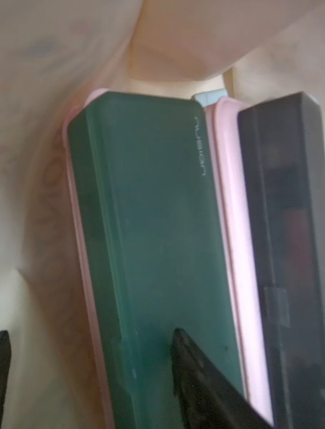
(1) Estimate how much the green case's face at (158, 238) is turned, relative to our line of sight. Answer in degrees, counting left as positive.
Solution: -42
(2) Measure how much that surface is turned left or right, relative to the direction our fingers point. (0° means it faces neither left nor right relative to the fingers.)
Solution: right by 30°
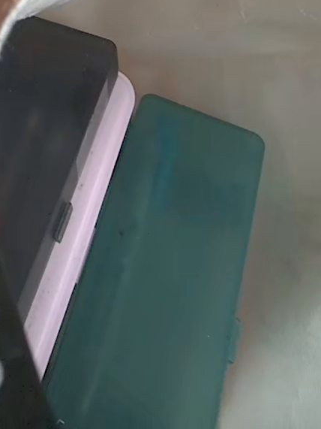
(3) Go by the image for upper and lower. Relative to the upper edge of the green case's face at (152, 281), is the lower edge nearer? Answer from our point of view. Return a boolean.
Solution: true
